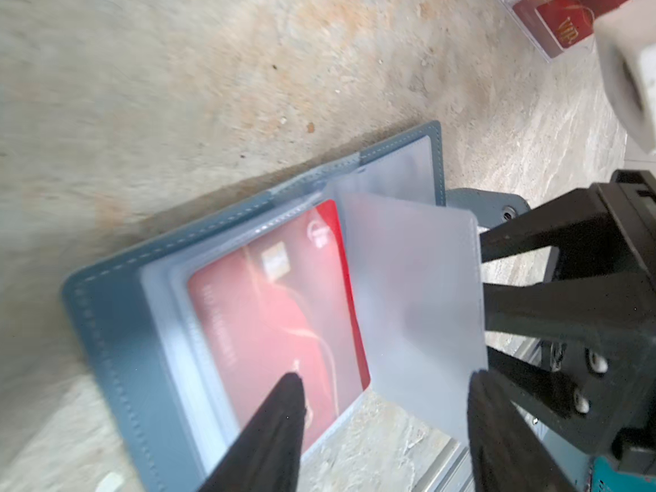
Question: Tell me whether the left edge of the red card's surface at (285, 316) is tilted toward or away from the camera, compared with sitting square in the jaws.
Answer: toward

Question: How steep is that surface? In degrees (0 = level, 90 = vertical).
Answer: 3°

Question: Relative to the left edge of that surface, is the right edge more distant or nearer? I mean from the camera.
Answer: more distant

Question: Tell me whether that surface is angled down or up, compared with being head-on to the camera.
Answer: down

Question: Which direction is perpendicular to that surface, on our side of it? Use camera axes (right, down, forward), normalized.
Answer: [0.60, 0.26, -0.75]

